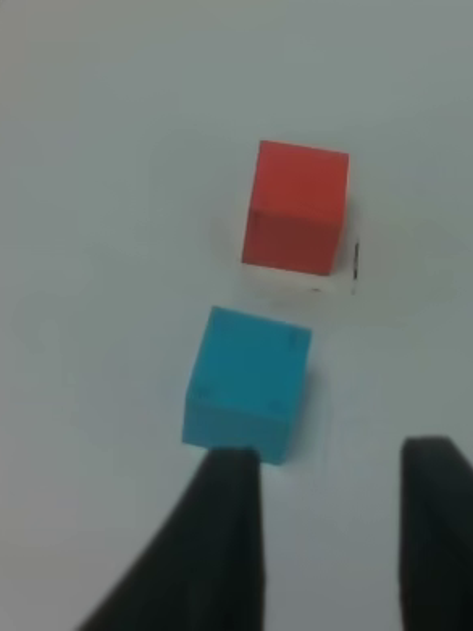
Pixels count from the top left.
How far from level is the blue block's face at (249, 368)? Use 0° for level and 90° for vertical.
5°
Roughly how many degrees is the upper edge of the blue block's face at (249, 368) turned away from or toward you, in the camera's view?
27° away
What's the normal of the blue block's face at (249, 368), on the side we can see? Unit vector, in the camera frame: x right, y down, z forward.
x=0.06, y=-0.50, z=-0.87
